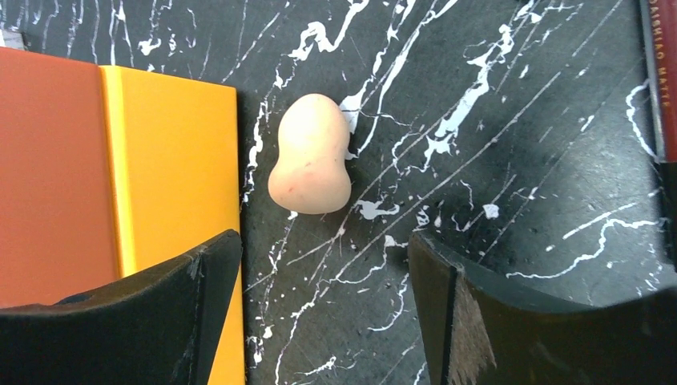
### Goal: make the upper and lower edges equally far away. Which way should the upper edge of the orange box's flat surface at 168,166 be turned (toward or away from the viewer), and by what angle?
Turn it away from the viewer by 4 deg

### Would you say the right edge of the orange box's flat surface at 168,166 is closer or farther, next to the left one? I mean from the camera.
Farther

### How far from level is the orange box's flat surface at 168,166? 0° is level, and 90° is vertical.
88 deg

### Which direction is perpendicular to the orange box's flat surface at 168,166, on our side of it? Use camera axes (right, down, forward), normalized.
(0.90, 0.10, -0.43)

